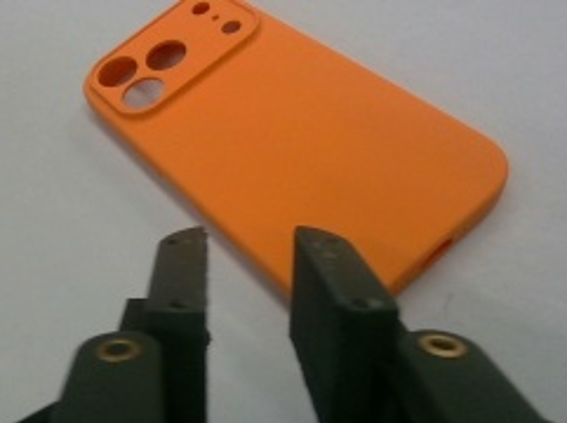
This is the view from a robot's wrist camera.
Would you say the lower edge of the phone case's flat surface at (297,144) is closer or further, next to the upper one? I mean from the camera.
closer
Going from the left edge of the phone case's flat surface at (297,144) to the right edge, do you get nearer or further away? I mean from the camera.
nearer
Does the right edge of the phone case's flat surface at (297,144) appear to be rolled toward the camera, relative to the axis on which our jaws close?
yes
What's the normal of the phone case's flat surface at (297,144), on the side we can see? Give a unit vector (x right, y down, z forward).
[-0.13, -0.55, -0.82]
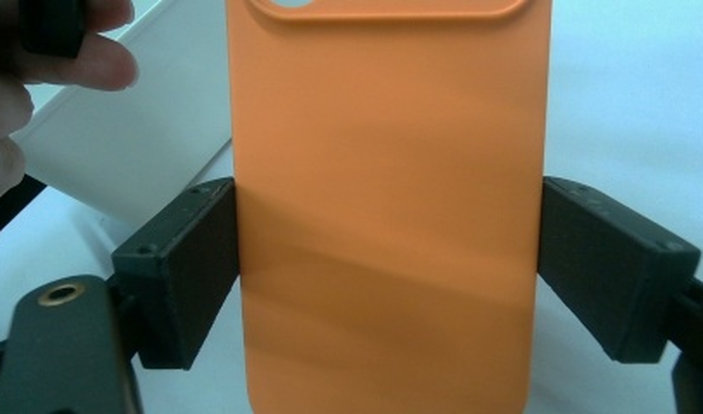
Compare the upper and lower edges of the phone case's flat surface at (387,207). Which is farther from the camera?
lower
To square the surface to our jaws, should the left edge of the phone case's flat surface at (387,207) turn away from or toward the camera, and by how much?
turn it 5° toward the camera
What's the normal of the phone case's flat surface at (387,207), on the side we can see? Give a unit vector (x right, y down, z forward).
[-0.10, 0.14, -0.99]
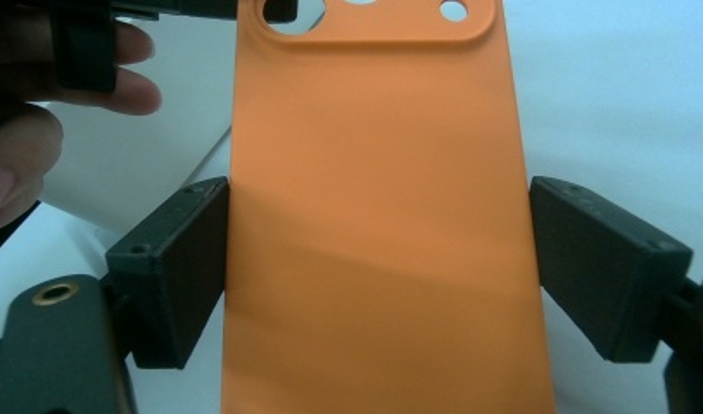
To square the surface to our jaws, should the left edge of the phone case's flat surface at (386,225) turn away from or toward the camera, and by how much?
turn it 1° toward the camera
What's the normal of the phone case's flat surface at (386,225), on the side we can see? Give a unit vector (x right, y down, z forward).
[-0.02, -0.18, -0.98]
